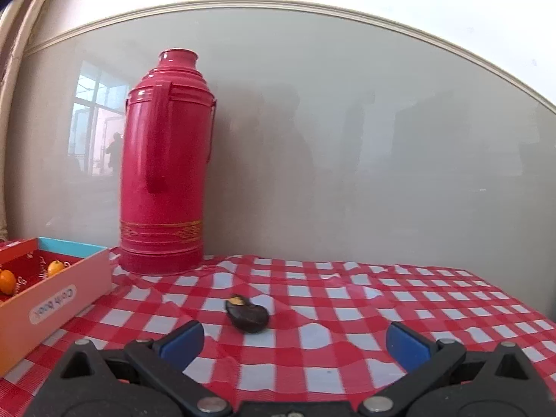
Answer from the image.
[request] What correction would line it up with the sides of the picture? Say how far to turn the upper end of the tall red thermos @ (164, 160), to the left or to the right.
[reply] turn it 5 degrees left
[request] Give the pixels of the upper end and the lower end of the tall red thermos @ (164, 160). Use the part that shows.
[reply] (181, 48) and (163, 274)
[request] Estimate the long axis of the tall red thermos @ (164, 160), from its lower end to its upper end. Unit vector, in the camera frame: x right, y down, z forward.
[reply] x=0.10, y=-0.99, z=-0.14
